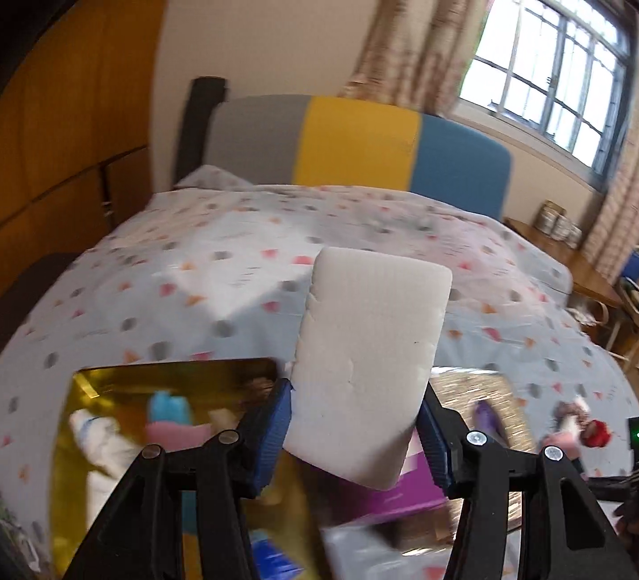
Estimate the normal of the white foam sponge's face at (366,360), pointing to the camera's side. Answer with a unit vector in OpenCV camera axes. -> (-0.37, -0.14, -0.92)
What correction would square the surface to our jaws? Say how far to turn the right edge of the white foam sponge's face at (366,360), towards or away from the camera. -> Turn it 16 deg away from the camera
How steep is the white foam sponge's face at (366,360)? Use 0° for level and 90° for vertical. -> 50 deg
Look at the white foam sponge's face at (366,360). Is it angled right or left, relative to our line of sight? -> Left
